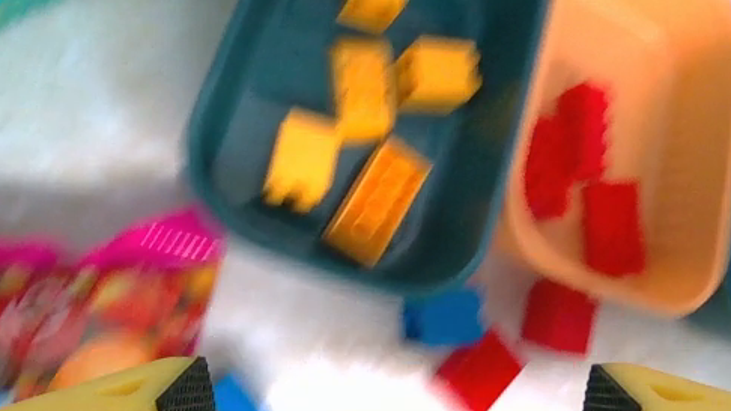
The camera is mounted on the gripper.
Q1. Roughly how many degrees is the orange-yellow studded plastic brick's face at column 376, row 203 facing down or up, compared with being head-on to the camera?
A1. up by 7°

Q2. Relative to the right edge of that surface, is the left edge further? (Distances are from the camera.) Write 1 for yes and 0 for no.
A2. 0

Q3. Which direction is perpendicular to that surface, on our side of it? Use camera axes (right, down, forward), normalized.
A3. [0.31, -0.12, -0.94]

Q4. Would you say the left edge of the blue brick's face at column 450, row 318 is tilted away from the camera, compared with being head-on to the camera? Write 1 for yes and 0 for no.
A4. 0

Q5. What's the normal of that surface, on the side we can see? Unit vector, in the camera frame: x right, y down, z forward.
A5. [0.31, -0.13, -0.94]

